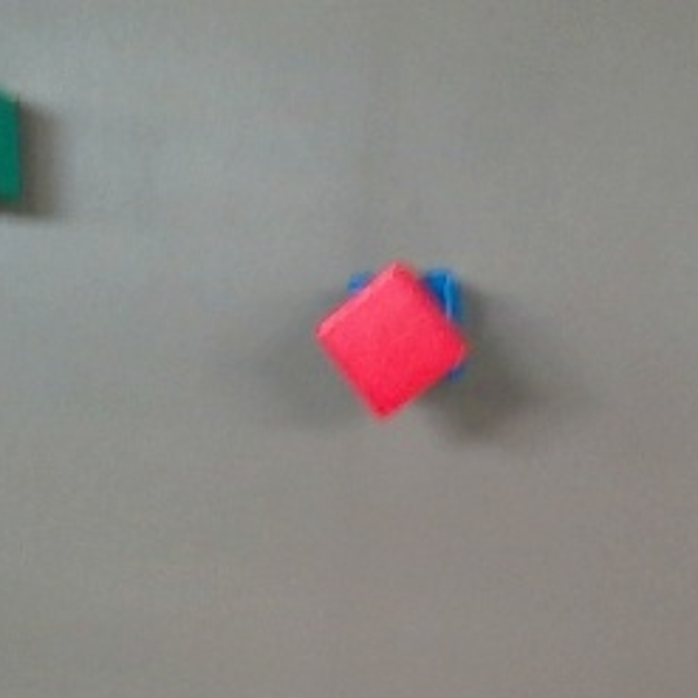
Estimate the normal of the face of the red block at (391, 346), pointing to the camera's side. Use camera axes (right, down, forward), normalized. (-0.17, 0.03, -0.98)
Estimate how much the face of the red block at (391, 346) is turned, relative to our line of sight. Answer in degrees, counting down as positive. 2
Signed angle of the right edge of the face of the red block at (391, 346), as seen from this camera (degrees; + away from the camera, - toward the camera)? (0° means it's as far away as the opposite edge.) -8
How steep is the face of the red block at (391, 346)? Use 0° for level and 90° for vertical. 2°
